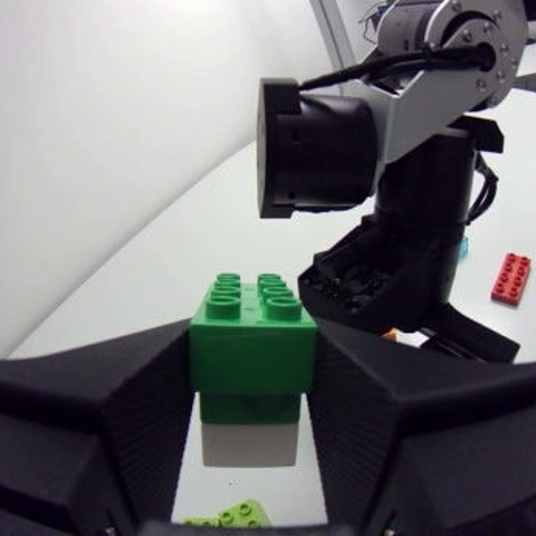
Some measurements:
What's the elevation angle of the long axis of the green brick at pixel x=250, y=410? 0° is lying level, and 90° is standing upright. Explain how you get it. Ends: right x=299, y=408; left x=200, y=409
Axis, left to right (right, down, forward): x=1.00, y=-0.01, z=0.06
Up: x=-0.33, y=-0.73, z=-0.60
Result: 21 degrees.
